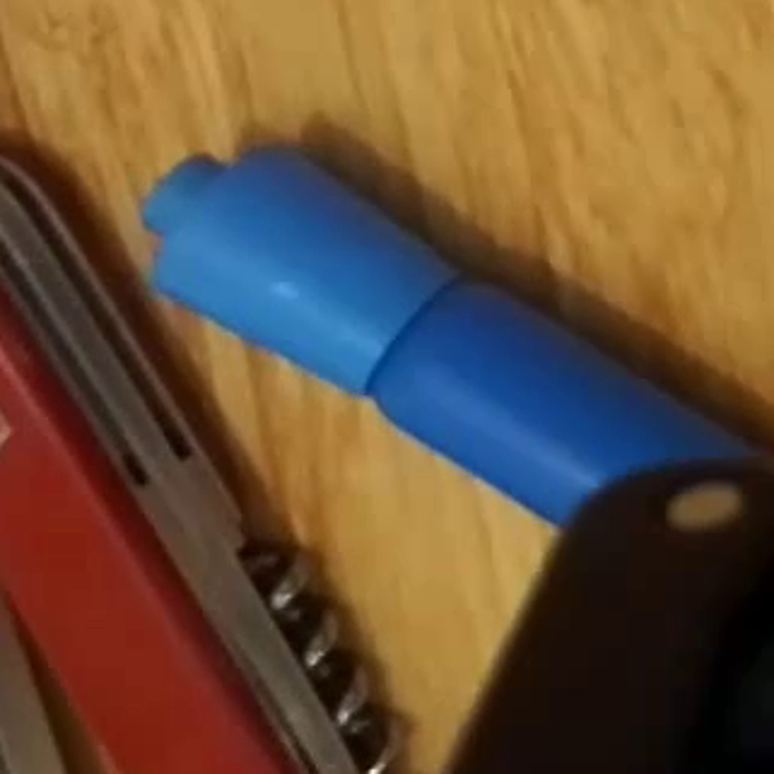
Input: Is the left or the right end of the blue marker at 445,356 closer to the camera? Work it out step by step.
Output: Ends: right 709,509; left 152,187
Axis, left to right (right, down, forward): x=0.81, y=0.54, z=-0.24
Result: Right.
